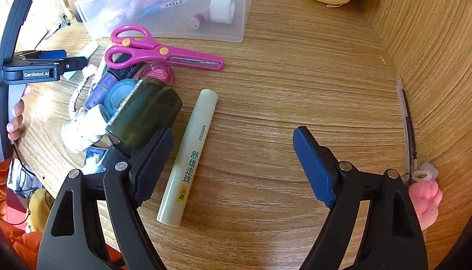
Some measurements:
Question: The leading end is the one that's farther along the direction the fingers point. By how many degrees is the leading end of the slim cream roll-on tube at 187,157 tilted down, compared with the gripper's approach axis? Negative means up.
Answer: -34

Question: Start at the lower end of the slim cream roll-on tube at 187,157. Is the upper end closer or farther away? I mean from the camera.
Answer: farther away

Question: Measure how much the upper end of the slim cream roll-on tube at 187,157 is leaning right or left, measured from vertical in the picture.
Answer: right by 18°

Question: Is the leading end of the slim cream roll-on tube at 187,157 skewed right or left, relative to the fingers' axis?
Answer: right

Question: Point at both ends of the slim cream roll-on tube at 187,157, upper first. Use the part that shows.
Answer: 210,89 and 167,225

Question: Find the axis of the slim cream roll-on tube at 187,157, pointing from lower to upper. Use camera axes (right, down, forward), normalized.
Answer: [0.19, -0.89, 0.42]

